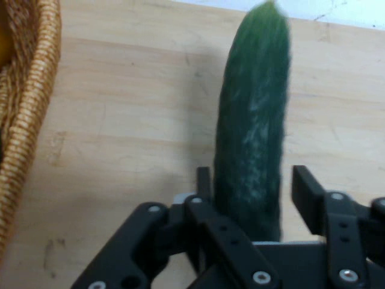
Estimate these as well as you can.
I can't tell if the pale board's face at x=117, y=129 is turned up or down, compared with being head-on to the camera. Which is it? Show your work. Normal (right, down, forward): x=0.15, y=-0.35, z=-0.92
Result: up
